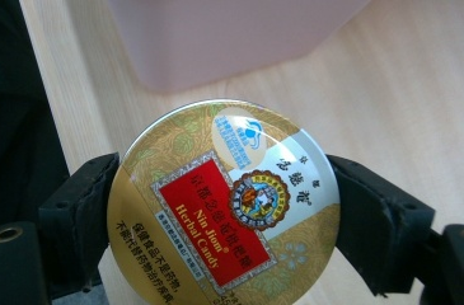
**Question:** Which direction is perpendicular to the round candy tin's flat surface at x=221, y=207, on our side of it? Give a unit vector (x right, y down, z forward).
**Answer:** [0.16, 0.10, -0.98]

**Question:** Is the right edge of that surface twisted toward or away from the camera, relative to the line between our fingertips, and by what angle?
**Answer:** 1° away.

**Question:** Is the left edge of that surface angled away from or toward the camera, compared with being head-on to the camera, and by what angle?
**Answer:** 7° toward.

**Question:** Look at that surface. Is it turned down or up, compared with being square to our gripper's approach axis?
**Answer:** Up.

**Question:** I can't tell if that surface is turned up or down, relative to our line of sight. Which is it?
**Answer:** Down.

